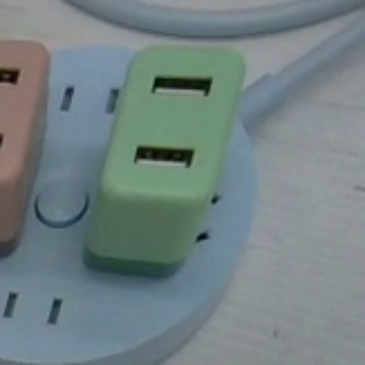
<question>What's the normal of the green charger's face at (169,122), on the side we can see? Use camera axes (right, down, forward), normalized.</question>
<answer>x=0.14, y=-0.48, z=-0.86</answer>
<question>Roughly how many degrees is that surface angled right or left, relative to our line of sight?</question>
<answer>Right by 8°.</answer>
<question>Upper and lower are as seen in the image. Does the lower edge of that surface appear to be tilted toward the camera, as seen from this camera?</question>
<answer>Yes.</answer>
